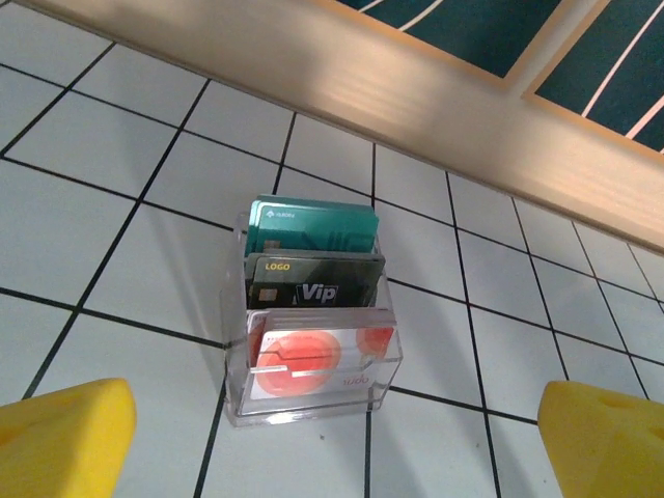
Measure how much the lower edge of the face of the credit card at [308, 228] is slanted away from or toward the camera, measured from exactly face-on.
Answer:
Away by 16 degrees
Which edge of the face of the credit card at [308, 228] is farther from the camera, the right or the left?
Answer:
Right
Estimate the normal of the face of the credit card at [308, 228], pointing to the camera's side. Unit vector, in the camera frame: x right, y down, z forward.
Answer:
[0.37, 0.31, -0.88]
